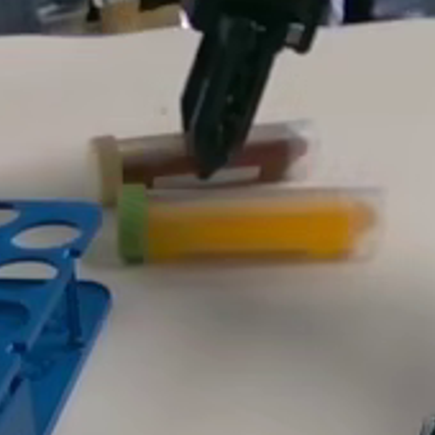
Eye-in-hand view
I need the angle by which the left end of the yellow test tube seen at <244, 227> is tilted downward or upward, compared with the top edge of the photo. 2° downward
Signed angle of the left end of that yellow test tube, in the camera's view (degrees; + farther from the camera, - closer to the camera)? -4
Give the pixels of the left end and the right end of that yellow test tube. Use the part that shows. <118, 232> and <377, 222>
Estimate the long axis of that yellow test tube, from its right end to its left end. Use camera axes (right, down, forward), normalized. [-1.00, 0.03, -0.05]
